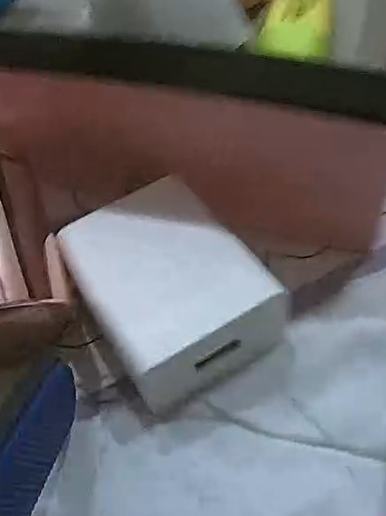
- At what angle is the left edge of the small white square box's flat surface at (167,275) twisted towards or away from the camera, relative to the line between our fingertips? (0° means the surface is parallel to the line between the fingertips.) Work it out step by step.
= Normal (right, down, forward): [-0.08, -0.60, -0.79]
Line between the fingertips: [1.00, 0.01, -0.09]
Result: Away by 1°
